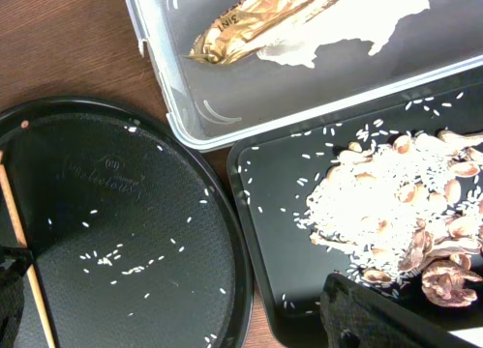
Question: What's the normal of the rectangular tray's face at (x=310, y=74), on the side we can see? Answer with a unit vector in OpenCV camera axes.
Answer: (0.03, 0.08, -1.00)

